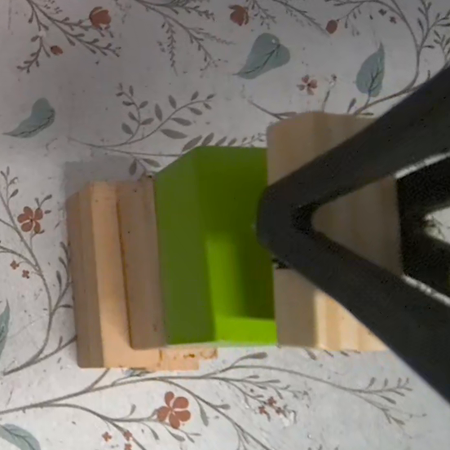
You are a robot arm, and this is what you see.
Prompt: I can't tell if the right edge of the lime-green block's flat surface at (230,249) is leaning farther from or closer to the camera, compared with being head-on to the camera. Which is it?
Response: farther

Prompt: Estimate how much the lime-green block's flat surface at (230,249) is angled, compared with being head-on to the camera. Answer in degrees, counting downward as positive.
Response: -15

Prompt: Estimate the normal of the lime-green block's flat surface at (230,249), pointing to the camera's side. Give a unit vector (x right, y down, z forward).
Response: (0.51, -0.25, -0.82)

